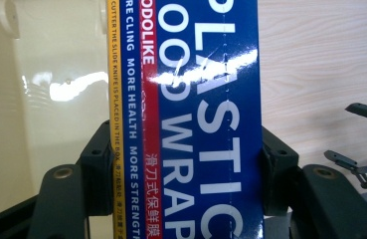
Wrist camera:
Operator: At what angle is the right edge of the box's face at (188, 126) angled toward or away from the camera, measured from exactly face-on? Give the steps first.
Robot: Normal (right, down, forward): [0.17, -0.01, -0.99]
Result: 11 degrees away from the camera
